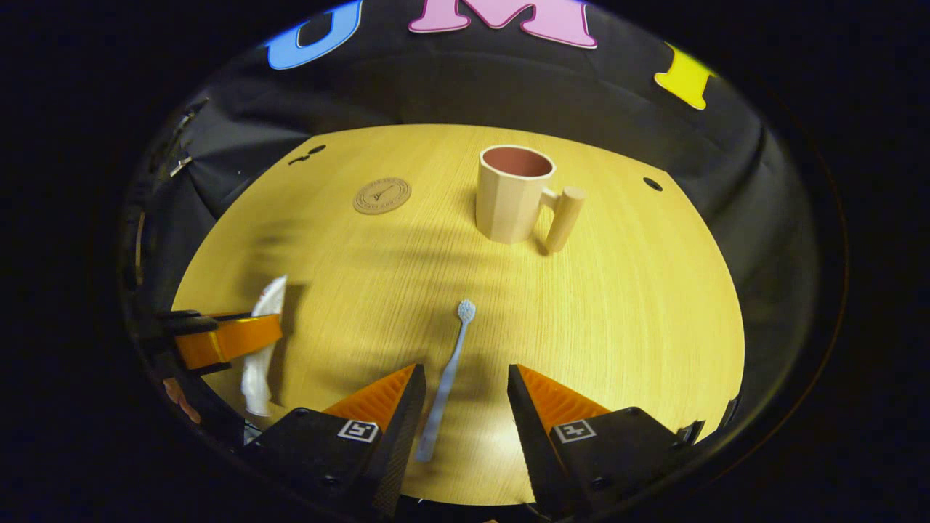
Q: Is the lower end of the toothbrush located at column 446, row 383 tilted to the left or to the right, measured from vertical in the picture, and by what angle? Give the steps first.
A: Ends: lower column 419, row 462; upper column 472, row 300
Result: 18 deg to the left.
